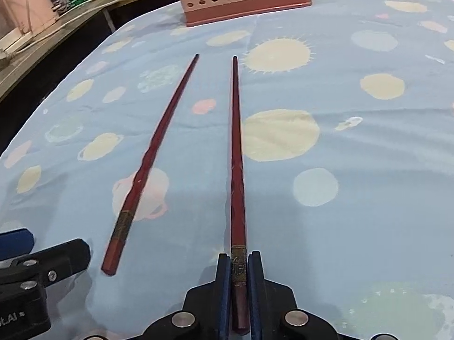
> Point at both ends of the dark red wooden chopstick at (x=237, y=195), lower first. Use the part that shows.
(x=241, y=333) and (x=234, y=56)
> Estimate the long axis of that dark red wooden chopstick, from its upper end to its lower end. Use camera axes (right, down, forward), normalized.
x=0.00, y=0.73, z=-0.69
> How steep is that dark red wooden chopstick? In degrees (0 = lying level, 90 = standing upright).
1°
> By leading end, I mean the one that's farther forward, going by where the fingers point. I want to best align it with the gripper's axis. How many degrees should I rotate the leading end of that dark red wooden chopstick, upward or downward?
turn it down by 36°
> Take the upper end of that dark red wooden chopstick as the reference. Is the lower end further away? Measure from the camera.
no
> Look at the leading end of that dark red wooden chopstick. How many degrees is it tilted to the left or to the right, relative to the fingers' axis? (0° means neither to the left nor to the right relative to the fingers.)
left by 2°
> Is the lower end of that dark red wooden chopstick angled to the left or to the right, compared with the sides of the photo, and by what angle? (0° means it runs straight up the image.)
right by 2°
